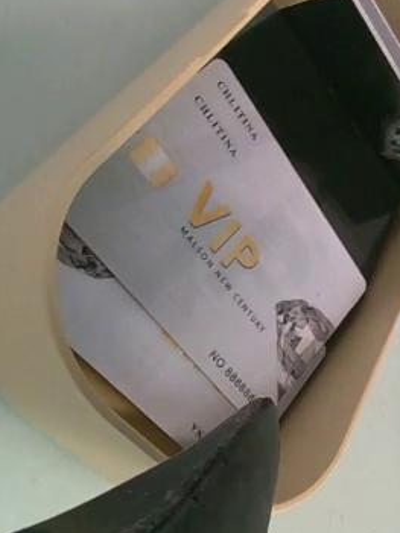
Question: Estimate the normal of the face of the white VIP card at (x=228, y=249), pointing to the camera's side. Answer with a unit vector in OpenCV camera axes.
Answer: x=0.51, y=-0.02, z=-0.86

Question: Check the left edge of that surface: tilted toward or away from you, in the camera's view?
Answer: Toward

